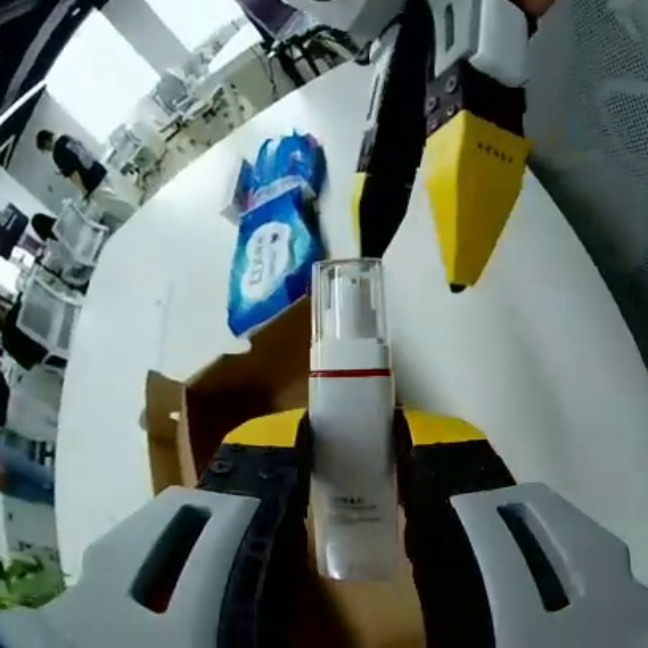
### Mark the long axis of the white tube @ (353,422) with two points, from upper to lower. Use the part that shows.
(351,260) and (357,579)

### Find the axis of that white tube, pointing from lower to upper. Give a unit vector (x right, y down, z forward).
[0.01, -0.96, 0.27]

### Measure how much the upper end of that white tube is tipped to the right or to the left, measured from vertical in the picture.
1 deg left

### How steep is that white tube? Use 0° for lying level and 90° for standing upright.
8 deg

